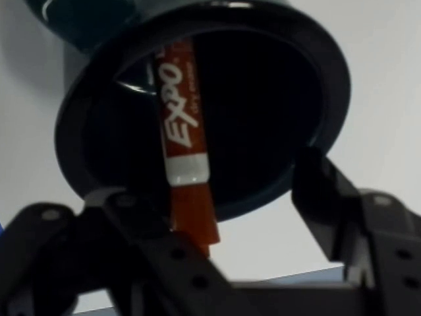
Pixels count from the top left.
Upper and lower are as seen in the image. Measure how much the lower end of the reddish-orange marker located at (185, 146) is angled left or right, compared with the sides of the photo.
7 deg right.
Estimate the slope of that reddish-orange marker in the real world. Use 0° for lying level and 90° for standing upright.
44 deg.
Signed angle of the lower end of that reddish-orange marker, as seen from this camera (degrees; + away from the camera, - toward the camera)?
0
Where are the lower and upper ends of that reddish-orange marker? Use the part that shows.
(198, 255) and (172, 40)
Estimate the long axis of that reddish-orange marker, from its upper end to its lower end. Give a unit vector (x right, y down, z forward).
(0.11, 0.99, 0.02)
